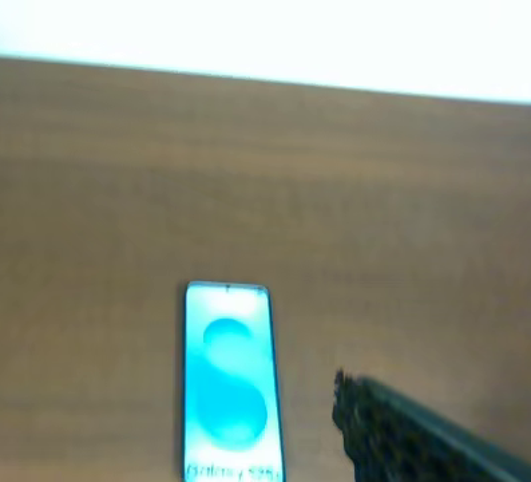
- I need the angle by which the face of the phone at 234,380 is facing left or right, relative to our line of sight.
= right by 14 deg
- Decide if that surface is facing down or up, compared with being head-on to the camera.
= up
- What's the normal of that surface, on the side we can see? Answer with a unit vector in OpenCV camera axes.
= [0.29, -0.46, -0.84]
